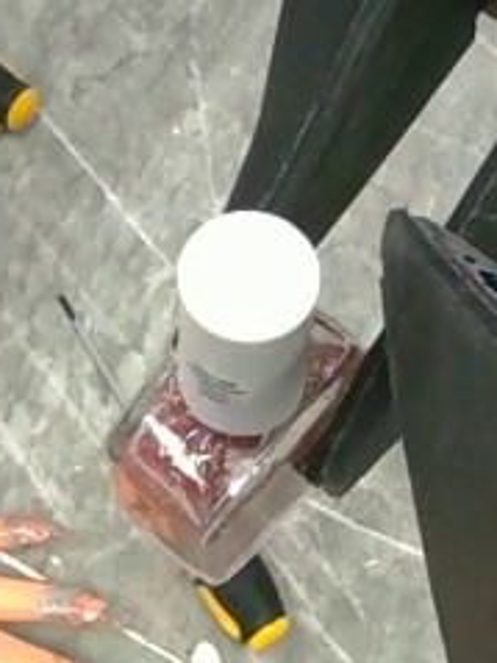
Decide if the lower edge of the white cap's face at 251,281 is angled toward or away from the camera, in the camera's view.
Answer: Toward.
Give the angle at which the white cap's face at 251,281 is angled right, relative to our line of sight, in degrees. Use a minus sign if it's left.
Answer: -1
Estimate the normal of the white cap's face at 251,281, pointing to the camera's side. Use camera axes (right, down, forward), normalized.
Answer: [-0.02, -0.33, -0.95]
